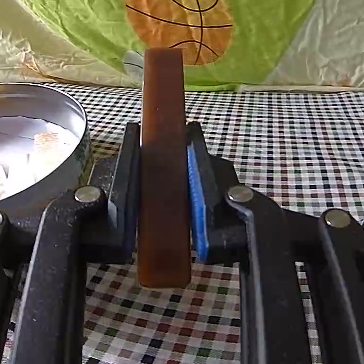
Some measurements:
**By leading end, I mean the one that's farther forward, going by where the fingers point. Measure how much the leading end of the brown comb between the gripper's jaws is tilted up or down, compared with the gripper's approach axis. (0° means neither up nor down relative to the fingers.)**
up by 33 degrees

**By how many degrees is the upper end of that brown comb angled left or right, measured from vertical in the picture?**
left by 1 degree

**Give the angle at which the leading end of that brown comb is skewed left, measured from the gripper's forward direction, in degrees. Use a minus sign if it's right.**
0

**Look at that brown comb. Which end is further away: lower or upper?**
the upper end

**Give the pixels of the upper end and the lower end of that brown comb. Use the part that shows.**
(163, 48) and (166, 288)

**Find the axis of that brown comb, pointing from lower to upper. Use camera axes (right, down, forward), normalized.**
(-0.04, -0.95, 0.31)

